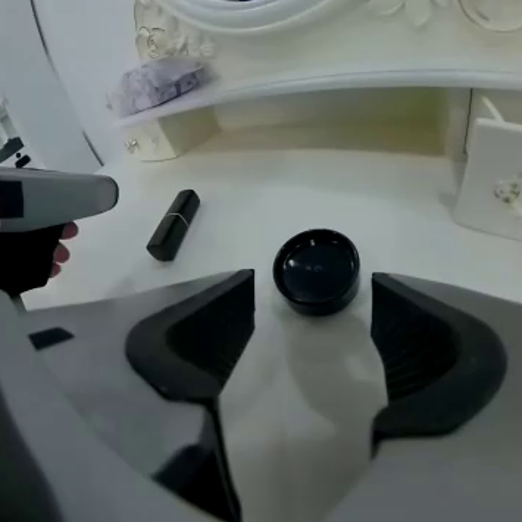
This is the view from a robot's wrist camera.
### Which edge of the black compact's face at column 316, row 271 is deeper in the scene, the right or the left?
Left.

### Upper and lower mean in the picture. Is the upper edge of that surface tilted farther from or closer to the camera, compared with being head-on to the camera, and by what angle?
Farther by 26 degrees.

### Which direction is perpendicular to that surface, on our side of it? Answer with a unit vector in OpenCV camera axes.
[-0.38, -0.48, -0.79]

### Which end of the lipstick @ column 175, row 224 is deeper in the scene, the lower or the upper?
Upper.

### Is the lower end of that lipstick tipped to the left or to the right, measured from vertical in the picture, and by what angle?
Left by 28 degrees.

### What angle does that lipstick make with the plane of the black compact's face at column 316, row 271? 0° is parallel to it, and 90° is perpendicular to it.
4 degrees.

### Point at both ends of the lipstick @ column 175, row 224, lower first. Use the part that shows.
column 157, row 259 and column 194, row 190

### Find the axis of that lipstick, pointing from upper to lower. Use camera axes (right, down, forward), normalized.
[-0.11, 0.84, -0.54]

